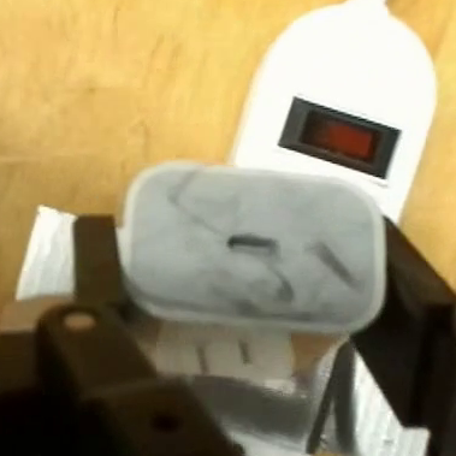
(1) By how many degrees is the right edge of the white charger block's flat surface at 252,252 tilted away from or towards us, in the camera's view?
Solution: Away by 10°.
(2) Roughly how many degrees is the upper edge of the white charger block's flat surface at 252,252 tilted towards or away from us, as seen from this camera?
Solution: Away by 18°.
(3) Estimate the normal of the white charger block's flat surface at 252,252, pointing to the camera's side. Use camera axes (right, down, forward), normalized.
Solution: [0.14, -0.32, -0.94]
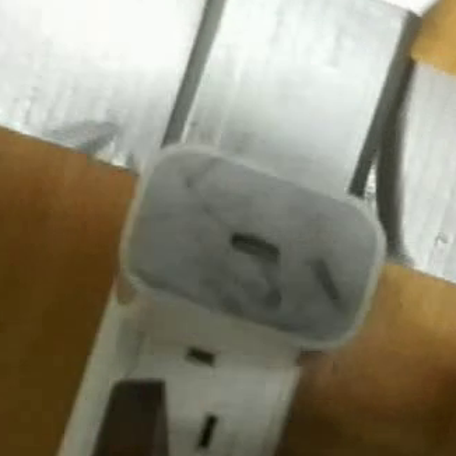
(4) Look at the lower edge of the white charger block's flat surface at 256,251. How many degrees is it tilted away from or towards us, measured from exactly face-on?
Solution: Towards by 4°.
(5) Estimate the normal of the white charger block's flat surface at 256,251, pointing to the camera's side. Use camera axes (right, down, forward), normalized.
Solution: [0.05, -0.10, -0.99]
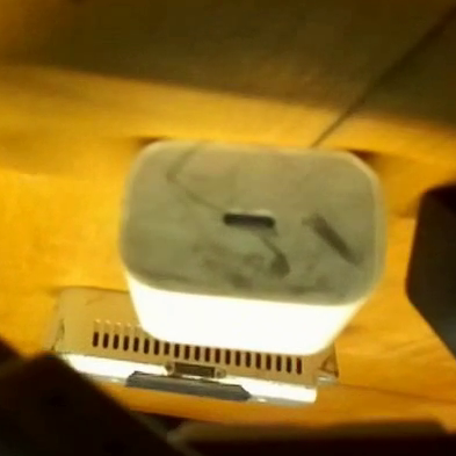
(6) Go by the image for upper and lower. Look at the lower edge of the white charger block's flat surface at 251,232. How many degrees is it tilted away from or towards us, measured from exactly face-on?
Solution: Towards by 4°.
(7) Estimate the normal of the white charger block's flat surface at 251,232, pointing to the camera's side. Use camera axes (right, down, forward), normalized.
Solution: [0.02, -0.08, -1.00]
